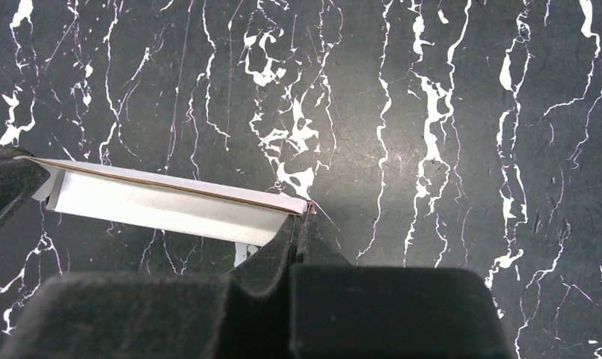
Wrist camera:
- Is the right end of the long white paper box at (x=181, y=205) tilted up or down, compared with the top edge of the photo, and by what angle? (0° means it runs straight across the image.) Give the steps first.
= Ends: right (x=304, y=225); left (x=18, y=179)
Result: 9° down
